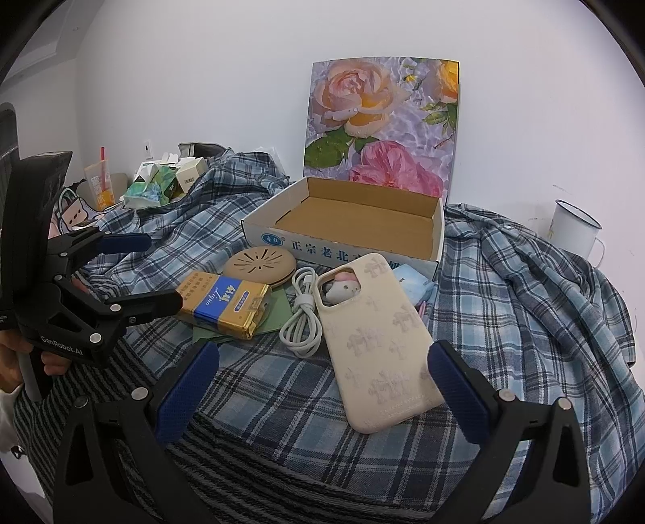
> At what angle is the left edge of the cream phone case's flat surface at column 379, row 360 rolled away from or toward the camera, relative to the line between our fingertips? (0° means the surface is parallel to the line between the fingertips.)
27 degrees away from the camera
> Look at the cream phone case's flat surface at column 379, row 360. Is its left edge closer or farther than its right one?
farther
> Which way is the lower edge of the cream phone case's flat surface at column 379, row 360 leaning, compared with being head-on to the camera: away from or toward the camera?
toward the camera
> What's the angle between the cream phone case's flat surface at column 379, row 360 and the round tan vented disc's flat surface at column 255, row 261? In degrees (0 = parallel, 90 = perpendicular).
23 degrees
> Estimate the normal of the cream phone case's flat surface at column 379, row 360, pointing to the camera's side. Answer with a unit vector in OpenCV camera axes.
x=-0.44, y=-0.56, z=-0.70
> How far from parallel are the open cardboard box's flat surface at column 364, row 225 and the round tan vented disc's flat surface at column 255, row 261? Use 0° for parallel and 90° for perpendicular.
4 degrees
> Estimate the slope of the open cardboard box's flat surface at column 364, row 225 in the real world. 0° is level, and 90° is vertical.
4 degrees
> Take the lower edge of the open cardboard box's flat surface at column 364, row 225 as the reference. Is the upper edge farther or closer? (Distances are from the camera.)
farther
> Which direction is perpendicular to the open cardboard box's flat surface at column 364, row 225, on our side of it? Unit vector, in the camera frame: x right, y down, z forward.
x=-0.06, y=-0.77, z=-0.63
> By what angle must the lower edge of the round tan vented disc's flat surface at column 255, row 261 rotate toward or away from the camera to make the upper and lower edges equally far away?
turn it 55 degrees away from the camera
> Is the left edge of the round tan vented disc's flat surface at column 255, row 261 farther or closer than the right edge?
farther
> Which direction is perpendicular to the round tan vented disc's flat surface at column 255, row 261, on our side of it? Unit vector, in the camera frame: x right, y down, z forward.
x=-0.13, y=-0.78, z=-0.61
